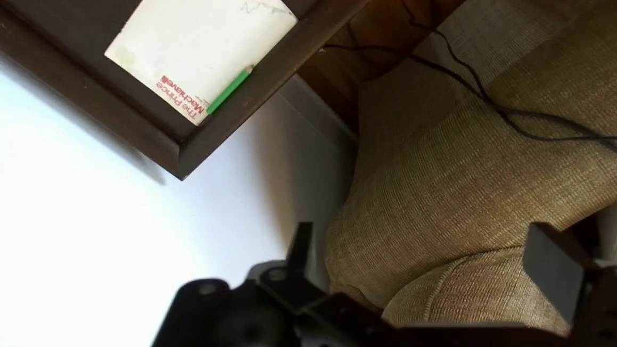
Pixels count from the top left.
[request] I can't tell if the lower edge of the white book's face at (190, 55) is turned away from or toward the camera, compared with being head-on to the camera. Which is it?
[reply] Away
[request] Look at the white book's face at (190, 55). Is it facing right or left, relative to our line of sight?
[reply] Left
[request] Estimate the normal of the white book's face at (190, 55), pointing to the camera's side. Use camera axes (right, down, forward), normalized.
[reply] x=-0.12, y=0.56, z=-0.82
